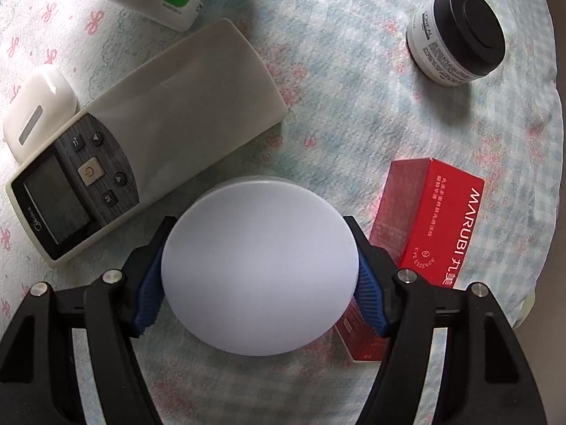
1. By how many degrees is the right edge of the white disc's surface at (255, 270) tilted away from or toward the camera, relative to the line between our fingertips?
1 deg away from the camera
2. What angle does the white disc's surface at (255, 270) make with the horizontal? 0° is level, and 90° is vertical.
10 deg
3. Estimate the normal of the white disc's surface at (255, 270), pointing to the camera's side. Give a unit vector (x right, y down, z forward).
x=0.12, y=0.03, z=-0.99
